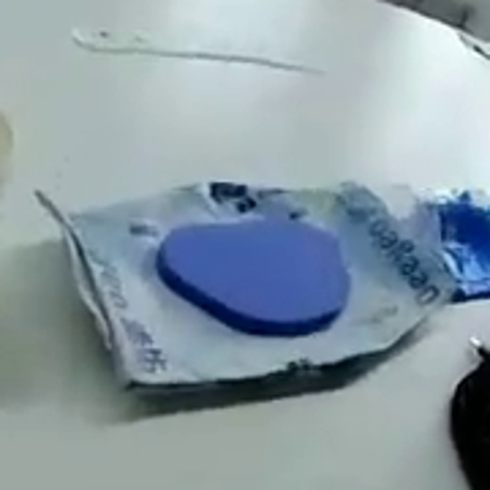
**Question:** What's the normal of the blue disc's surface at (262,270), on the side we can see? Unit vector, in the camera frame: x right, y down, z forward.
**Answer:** [0.34, -0.76, -0.55]

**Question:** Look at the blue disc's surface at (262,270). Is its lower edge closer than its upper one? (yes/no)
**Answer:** Yes

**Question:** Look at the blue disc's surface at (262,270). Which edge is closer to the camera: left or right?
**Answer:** Left

